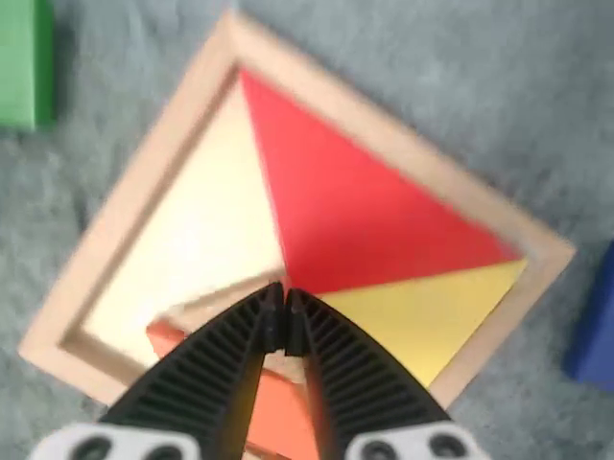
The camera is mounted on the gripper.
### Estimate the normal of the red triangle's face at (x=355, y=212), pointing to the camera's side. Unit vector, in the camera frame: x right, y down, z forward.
[-0.02, 0.18, -0.98]

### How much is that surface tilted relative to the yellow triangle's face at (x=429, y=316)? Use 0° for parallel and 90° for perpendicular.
2°.

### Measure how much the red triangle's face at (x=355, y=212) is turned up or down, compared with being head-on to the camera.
Down by 8°.

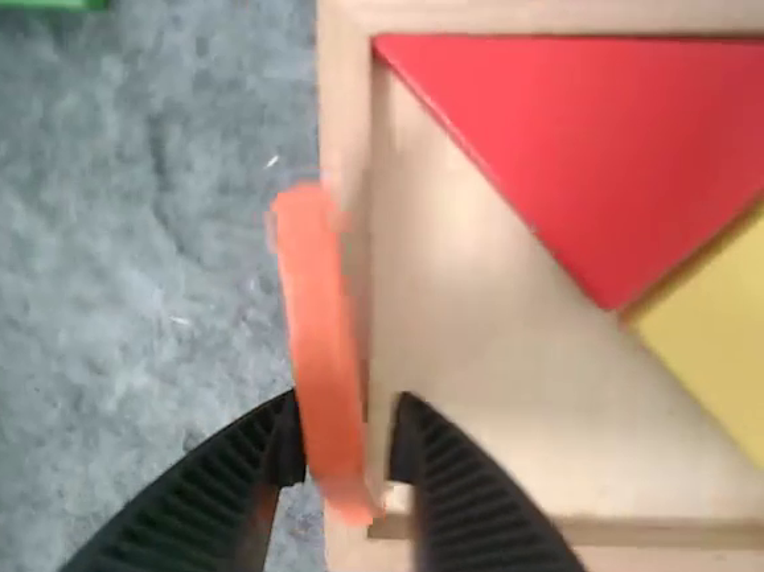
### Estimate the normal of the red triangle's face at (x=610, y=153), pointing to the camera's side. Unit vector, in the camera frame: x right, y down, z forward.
[-0.02, 0.26, -0.97]

